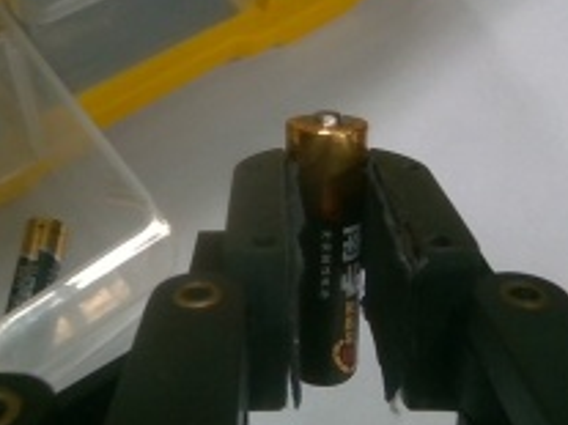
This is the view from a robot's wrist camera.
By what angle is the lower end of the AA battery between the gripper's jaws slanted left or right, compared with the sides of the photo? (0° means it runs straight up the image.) 0°
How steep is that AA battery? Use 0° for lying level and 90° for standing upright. 43°
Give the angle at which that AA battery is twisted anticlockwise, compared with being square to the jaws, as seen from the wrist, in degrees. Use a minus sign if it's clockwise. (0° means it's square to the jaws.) 2
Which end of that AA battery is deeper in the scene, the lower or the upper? The lower end
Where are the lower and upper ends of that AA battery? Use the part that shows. (x=330, y=385) and (x=330, y=110)
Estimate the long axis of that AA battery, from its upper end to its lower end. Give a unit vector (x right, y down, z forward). (0.02, 0.93, 0.37)
